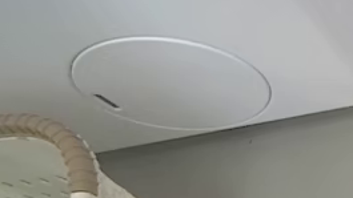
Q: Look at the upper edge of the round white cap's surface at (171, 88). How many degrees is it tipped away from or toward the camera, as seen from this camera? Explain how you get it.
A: Normal (right, down, forward): x=-0.15, y=0.86, z=-0.48
Result: Toward by 60 degrees.
